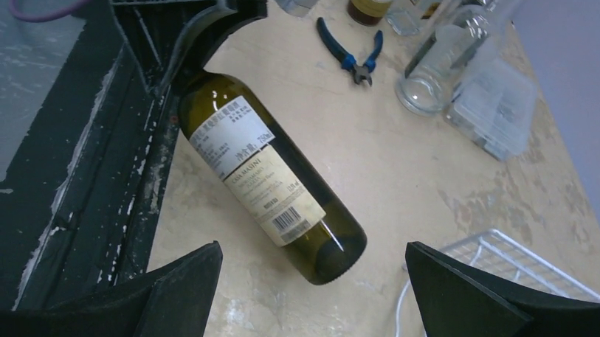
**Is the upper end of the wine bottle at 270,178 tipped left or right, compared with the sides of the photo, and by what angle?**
left by 39 degrees

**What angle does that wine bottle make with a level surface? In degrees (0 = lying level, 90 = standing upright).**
11 degrees

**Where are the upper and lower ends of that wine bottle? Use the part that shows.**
191,80 and 345,271

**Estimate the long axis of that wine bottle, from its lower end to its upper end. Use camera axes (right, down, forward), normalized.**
[-0.62, -0.78, -0.01]

